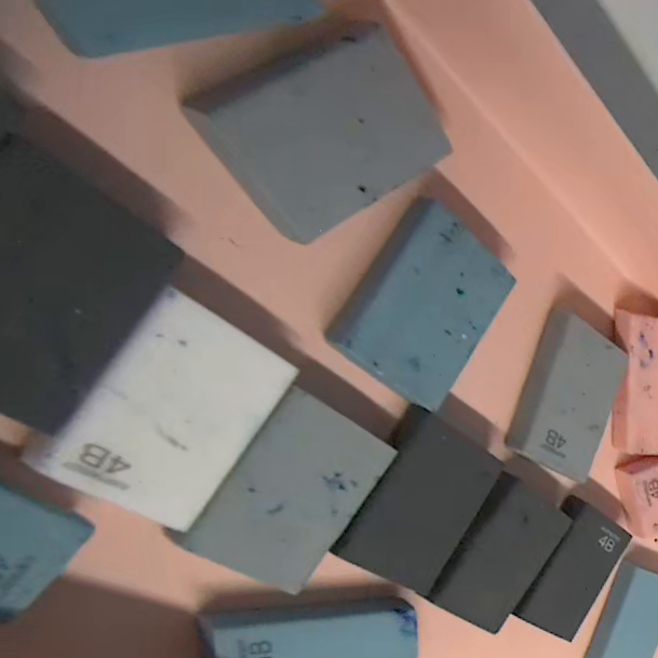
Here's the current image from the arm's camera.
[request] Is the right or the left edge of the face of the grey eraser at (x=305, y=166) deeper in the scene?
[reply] The right edge
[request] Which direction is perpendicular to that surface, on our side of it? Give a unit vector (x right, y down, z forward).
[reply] (0.40, 0.18, -0.90)
